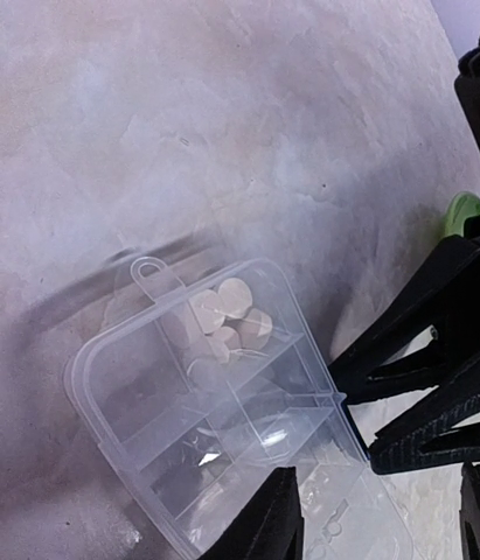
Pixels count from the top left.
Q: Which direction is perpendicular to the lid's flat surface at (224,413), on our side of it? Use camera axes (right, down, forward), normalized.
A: [0.61, -0.20, -0.77]
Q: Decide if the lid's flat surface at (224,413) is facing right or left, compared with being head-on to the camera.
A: Right
